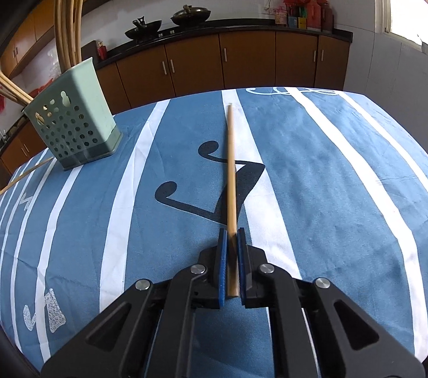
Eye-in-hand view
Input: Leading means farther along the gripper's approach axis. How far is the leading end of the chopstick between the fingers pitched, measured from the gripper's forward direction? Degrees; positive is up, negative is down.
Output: 36
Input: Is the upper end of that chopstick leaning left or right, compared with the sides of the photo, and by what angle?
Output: 1 deg left
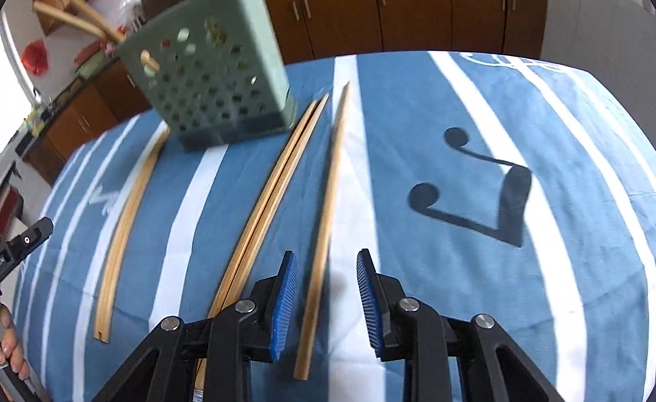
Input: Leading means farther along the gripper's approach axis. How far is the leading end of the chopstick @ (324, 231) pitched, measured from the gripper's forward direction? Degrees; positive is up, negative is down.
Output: 40
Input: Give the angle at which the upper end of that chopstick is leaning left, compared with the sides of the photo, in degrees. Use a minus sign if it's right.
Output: -9
